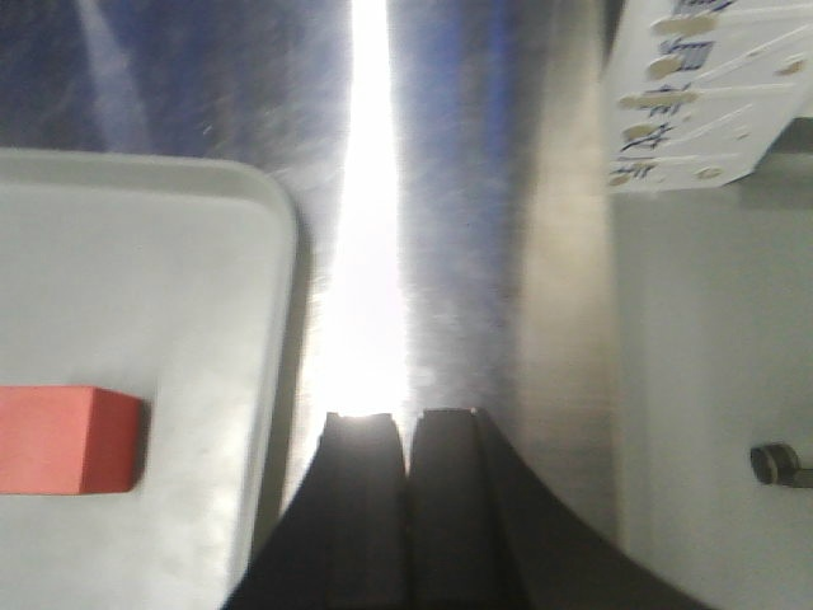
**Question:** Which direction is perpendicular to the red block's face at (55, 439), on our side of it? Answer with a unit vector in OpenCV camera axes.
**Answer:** [0.18, -0.24, -0.95]

